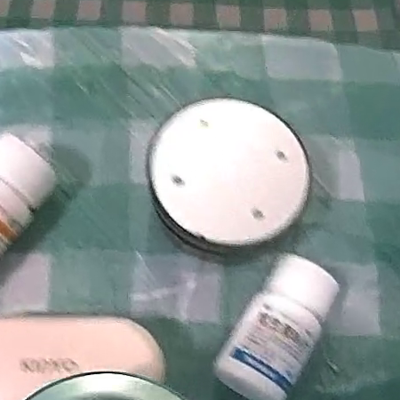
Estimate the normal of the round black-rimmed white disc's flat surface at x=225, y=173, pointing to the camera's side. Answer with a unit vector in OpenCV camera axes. [0.05, -0.38, -0.92]
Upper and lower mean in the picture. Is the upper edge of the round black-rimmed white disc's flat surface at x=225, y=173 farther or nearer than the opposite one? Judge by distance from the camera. farther
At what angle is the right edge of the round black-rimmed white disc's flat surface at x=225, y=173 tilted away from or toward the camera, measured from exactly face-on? 6° away
